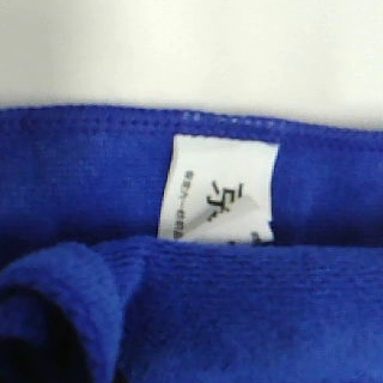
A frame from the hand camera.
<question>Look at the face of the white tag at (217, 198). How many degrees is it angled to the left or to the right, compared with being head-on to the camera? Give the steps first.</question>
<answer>Normal (right, down, forward): x=0.42, y=0.02, z=-0.91
Result: To the right by 27°</answer>
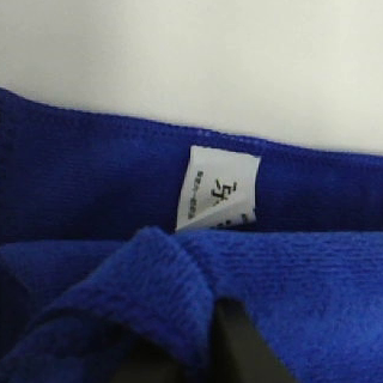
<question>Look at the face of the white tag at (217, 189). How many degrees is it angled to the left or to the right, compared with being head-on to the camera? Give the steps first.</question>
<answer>Normal (right, down, forward): x=0.38, y=0.03, z=-0.92
Result: To the right by 25°</answer>
